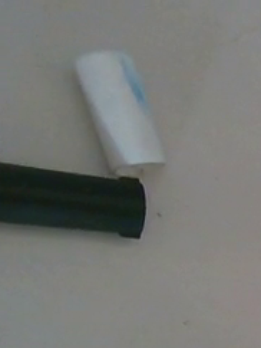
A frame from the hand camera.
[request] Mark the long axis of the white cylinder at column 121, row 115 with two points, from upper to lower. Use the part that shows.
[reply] column 96, row 51 and column 143, row 174
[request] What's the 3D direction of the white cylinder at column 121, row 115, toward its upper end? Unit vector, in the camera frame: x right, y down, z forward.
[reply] x=-0.27, y=-0.94, z=0.21
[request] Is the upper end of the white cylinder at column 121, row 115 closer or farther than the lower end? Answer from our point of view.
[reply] farther
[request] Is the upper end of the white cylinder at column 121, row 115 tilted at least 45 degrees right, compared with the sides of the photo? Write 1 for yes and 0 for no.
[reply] 0
